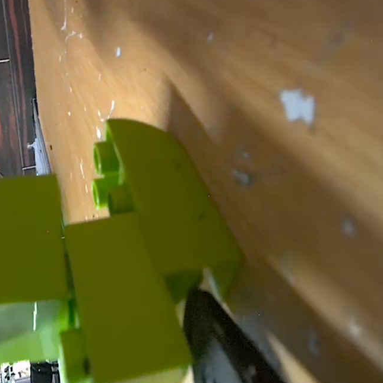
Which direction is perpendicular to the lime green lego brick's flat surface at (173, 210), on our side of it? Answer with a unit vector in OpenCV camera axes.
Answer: [0.11, -0.59, -0.80]
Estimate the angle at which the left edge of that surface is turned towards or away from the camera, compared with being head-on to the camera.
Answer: 6° towards the camera
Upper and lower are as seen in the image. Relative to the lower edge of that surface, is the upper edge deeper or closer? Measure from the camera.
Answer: deeper
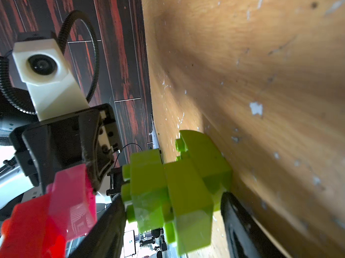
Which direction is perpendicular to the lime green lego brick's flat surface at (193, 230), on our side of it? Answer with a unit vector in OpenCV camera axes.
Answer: [0.23, 0.50, -0.84]
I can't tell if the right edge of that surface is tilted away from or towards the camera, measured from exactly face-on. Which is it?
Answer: away from the camera
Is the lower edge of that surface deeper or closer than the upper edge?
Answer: deeper
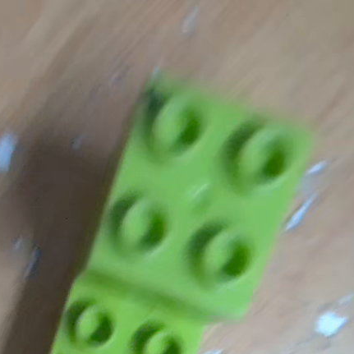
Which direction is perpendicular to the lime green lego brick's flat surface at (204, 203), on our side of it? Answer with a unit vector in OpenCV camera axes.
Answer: [0.27, -0.20, -0.94]
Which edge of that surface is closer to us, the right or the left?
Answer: the left edge
